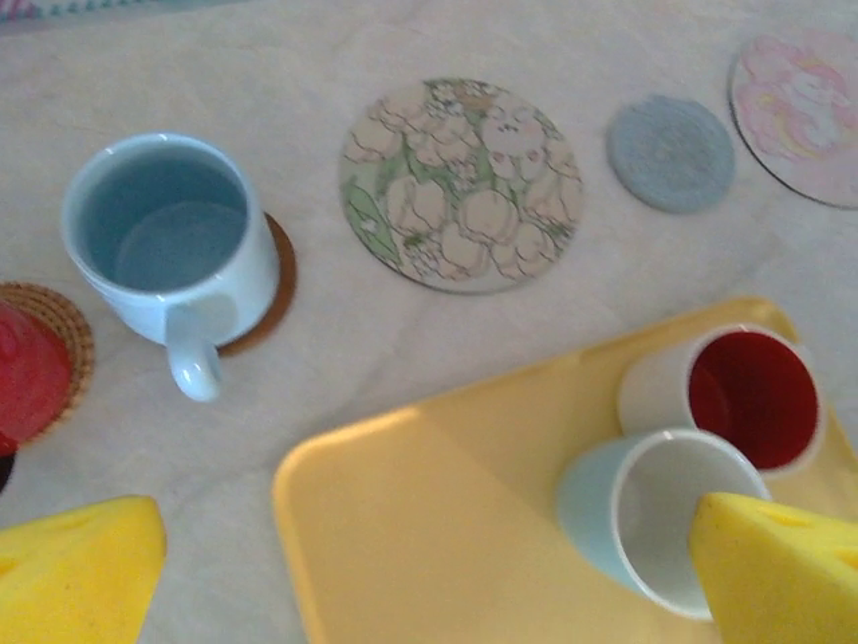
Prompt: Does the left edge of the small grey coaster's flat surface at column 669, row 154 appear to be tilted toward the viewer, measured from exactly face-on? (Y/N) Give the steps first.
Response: Normal (right, down, forward): [0.13, -0.28, -0.95]
Result: Y

